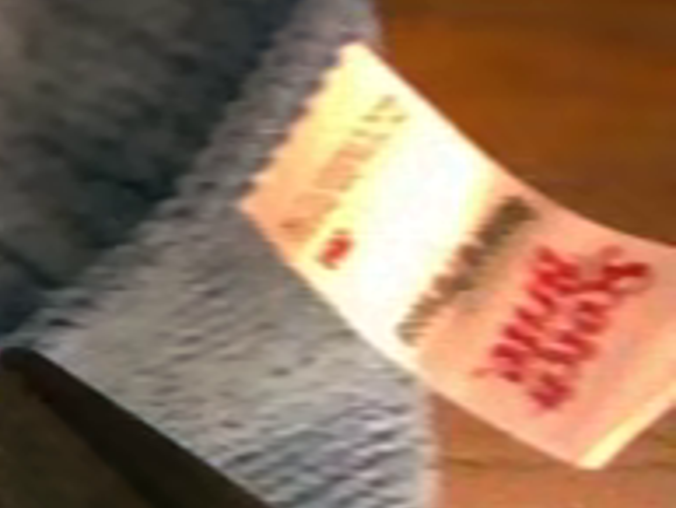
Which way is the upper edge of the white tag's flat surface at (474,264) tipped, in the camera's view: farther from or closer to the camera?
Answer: Closer.
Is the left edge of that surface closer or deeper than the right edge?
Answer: Closer.
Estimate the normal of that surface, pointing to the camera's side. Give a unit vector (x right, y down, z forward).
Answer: [0.57, 0.25, -0.78]
